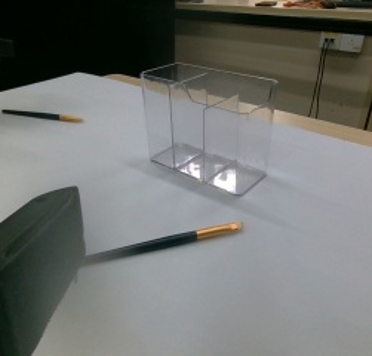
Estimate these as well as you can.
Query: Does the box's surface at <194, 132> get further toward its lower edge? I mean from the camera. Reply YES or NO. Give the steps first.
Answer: Normal (right, down, forward): (-0.65, 0.44, -0.62)
Result: YES
